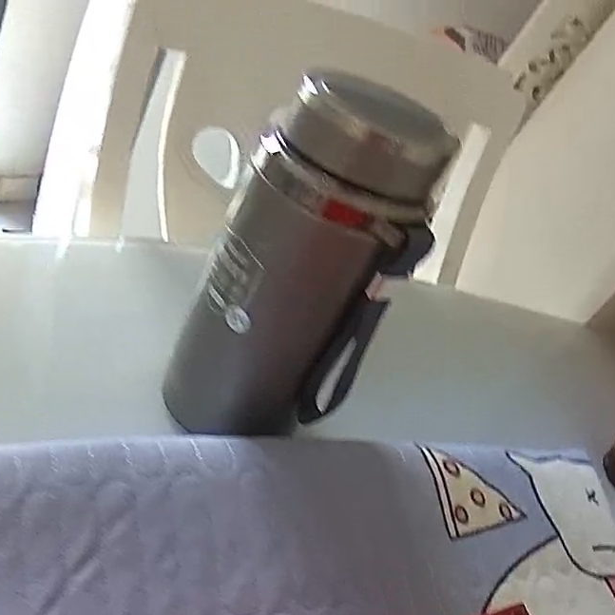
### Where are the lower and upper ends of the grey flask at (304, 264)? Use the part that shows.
(221, 446) and (393, 88)

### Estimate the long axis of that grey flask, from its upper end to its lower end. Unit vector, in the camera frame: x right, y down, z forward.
x=-0.37, y=0.79, z=0.49

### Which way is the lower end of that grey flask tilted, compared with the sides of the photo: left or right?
Left

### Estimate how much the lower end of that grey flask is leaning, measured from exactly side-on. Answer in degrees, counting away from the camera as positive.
28

